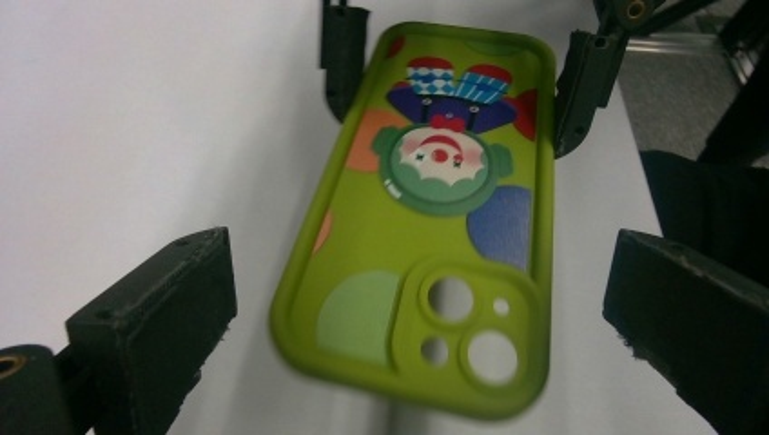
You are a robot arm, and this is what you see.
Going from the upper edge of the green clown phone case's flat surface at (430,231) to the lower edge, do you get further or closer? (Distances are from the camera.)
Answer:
Closer.
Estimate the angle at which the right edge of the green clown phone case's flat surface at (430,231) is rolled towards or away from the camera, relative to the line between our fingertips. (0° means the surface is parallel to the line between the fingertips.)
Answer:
2 degrees towards.
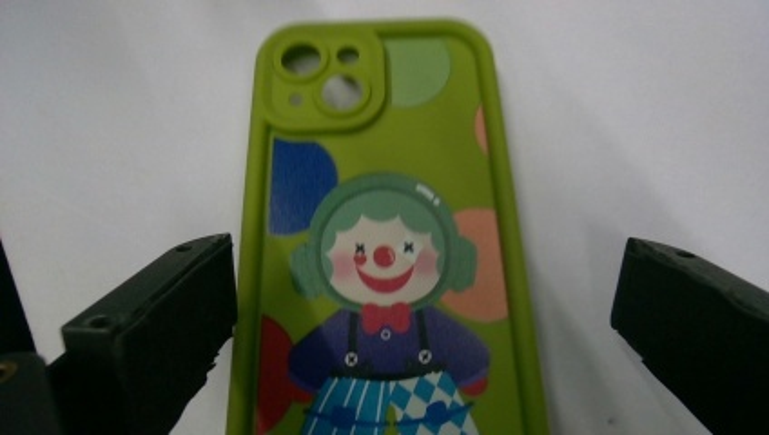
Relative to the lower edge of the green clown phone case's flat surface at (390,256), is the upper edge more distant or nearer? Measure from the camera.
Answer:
More distant.
